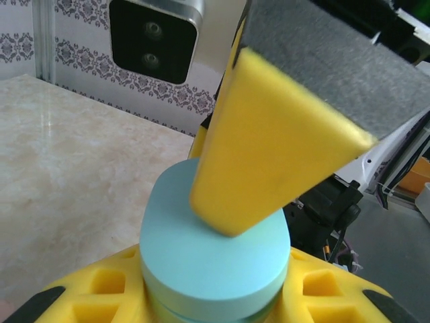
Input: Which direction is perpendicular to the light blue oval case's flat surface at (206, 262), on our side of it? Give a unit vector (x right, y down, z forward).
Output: [0.08, -0.78, -0.62]
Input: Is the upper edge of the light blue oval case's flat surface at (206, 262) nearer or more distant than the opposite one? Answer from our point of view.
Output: More distant
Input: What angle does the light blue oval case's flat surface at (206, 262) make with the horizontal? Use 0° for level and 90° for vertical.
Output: 14 degrees
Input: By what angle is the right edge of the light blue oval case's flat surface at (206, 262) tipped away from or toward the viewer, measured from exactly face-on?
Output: 4 degrees away
